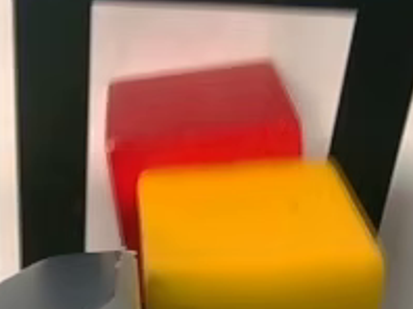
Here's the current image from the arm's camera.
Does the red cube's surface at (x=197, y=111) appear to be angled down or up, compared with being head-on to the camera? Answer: Up.
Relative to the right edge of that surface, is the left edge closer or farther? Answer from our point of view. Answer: Farther.
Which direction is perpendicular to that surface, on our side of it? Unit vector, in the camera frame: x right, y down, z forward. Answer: (-0.09, -0.90, -0.43)
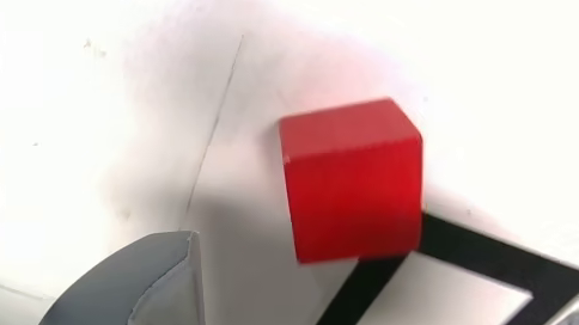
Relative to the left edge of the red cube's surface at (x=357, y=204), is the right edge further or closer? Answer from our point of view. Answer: Further.
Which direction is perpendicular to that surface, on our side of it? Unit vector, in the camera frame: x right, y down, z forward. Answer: (0.08, 0.33, -0.94)
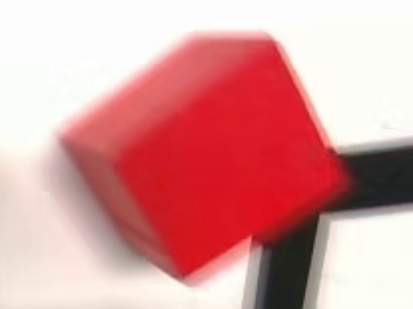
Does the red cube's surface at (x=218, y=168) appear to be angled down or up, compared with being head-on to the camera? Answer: Down.
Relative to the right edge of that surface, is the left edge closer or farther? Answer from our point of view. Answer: Closer.
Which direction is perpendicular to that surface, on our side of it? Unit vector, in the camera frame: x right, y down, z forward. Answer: (0.42, 0.12, -0.90)
